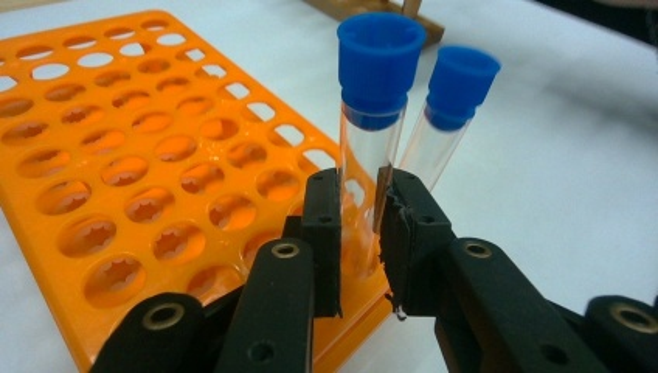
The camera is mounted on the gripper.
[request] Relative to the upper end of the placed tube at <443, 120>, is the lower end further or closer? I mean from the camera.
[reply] Further.
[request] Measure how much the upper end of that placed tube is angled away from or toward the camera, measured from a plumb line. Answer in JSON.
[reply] {"direction": "toward", "degrees": 1}
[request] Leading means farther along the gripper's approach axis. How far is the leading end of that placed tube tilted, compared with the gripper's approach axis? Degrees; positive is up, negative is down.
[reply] -57
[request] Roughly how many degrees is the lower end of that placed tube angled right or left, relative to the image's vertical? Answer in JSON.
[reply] {"direction": "left", "degrees": 25}
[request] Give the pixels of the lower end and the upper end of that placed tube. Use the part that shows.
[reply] <413, 182> and <476, 49>
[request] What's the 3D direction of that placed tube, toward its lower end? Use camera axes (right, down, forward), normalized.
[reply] [-0.11, 0.63, 0.77]
